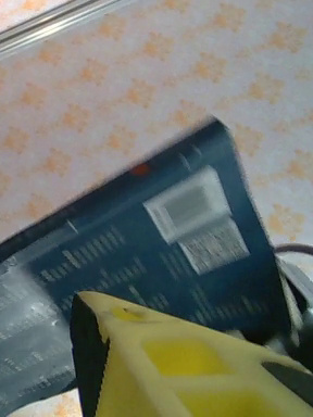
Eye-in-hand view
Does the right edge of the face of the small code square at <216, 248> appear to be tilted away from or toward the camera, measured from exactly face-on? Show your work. Normal (right, down, forward): (0.42, 0.63, -0.65)
Result: away
